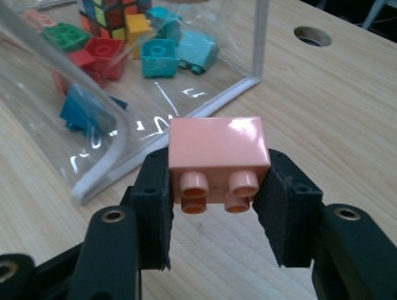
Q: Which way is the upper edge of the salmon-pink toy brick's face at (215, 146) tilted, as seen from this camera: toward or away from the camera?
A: away
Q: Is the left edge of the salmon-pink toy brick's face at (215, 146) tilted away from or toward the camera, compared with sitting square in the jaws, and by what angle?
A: 0 degrees
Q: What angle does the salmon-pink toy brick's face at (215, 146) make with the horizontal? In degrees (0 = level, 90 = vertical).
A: 9 degrees
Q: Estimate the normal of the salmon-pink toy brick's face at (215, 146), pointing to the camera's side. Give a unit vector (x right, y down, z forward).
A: (0.02, -0.53, -0.85)
